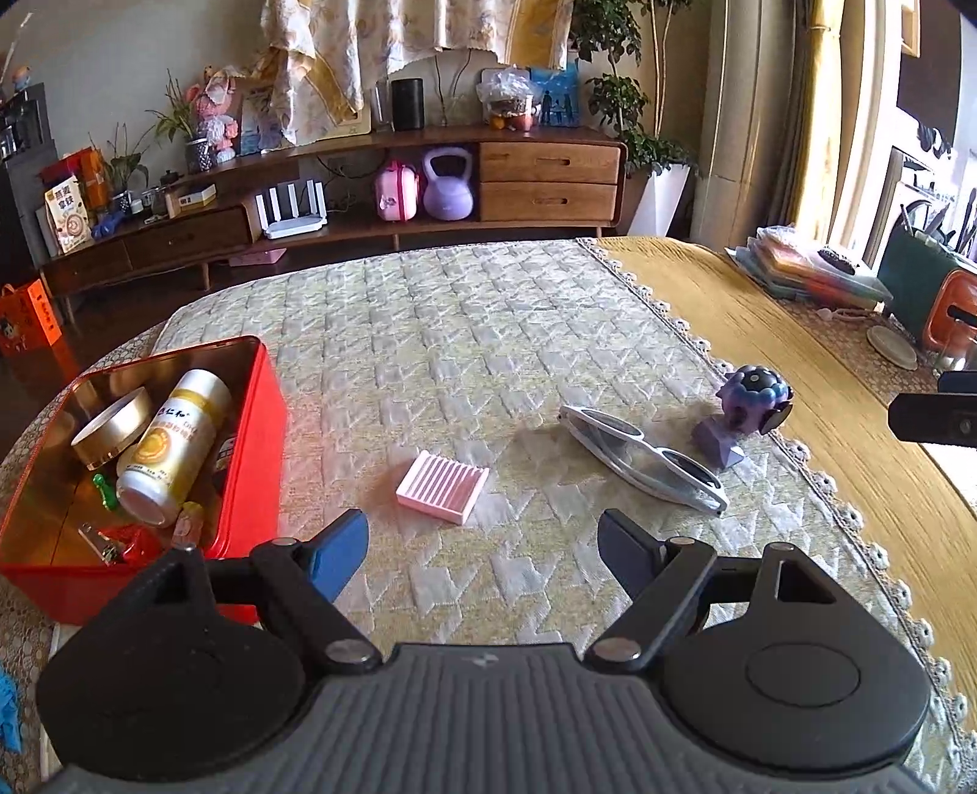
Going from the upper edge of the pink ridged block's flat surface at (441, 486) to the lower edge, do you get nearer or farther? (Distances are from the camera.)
nearer
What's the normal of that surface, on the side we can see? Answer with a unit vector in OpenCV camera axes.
x=0.11, y=-0.79, z=-0.60
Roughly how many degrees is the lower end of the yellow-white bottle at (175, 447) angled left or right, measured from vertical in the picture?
left by 29°
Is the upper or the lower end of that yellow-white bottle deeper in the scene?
upper
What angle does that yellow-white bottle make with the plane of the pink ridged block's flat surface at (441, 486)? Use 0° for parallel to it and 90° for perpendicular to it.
4°
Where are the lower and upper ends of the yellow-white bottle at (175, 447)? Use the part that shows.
(138, 521) and (218, 376)
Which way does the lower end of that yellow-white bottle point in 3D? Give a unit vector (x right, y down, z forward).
x=-0.01, y=0.66, z=-0.75
